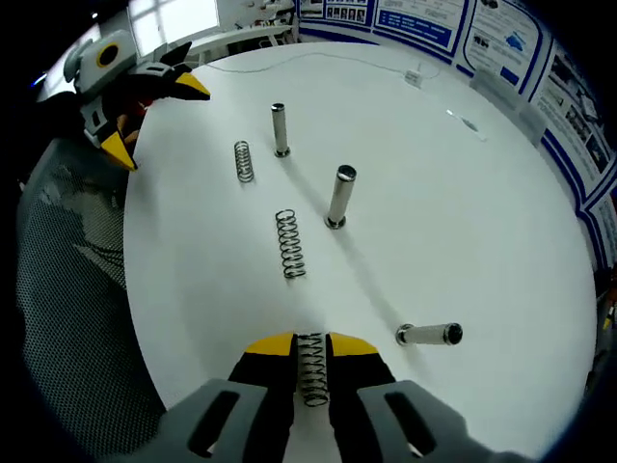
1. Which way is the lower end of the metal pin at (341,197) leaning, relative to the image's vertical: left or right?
Left
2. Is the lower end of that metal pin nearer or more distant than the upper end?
More distant
